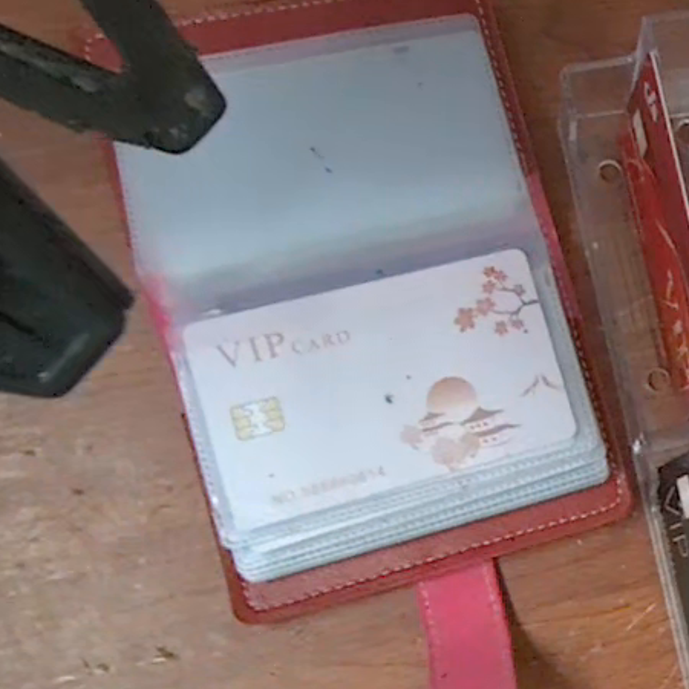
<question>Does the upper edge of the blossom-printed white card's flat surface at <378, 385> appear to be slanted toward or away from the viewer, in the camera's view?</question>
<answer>away from the viewer</answer>
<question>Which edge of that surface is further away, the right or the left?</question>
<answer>the left edge</answer>
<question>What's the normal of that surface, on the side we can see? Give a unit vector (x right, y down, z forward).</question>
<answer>[-0.31, -0.24, -0.92]</answer>
